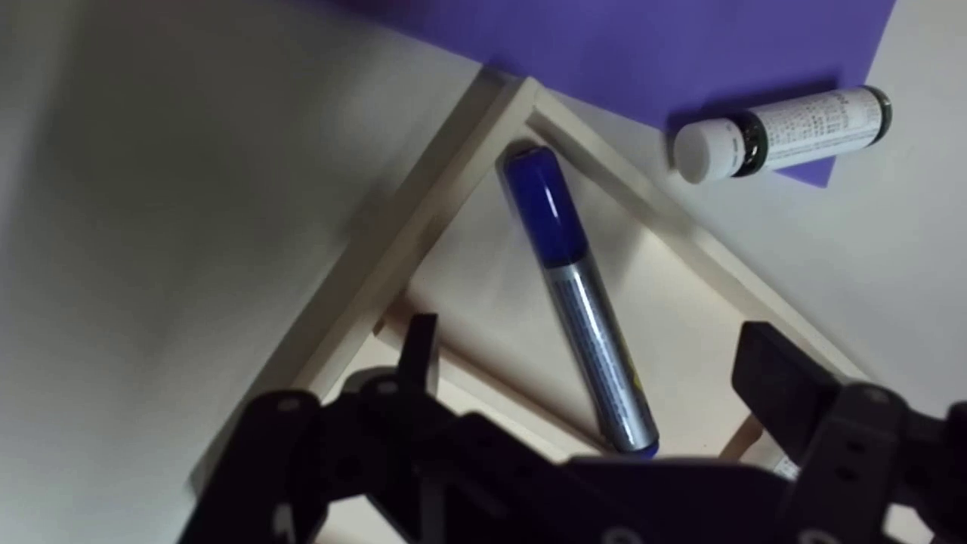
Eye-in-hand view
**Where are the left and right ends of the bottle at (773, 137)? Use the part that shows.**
(674, 160) and (891, 110)

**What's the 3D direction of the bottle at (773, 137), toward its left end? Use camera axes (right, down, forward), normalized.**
(-0.96, 0.24, -0.15)

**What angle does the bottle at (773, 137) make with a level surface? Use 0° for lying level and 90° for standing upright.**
4 degrees

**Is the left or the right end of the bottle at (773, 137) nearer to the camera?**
the left end

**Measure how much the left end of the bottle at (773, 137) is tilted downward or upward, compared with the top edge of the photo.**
downward by 13 degrees

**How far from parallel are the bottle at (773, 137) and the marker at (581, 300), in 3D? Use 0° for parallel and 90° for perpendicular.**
78 degrees

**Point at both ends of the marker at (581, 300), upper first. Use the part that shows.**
(524, 150) and (642, 460)

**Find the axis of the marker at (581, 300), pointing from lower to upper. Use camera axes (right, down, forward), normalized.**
(-0.38, -0.87, -0.31)

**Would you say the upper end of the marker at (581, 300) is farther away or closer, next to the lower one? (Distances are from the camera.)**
closer

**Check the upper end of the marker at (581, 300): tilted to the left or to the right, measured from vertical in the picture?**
to the left

